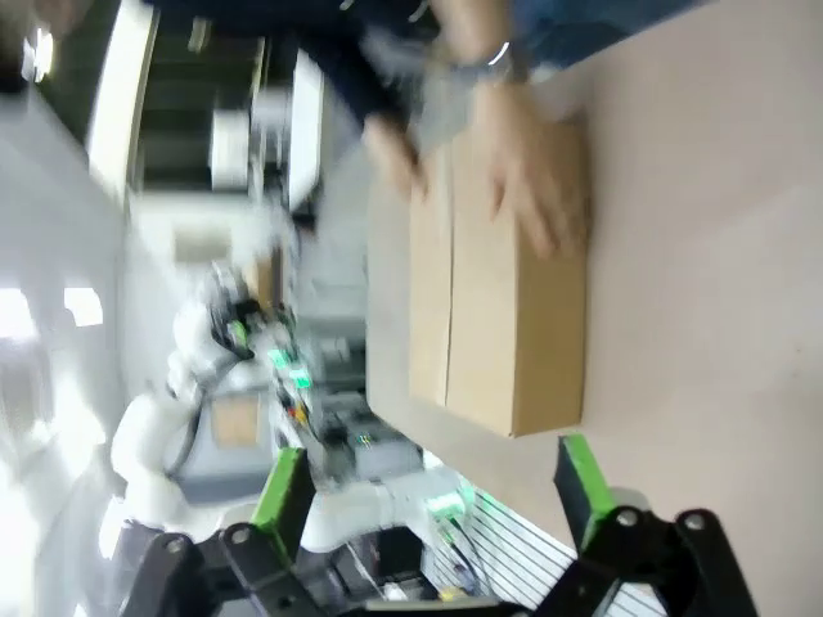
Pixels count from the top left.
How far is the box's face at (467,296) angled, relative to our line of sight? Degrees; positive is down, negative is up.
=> 0
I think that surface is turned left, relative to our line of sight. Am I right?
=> yes
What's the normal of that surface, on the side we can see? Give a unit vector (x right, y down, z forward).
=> (-0.91, 0.01, -0.42)
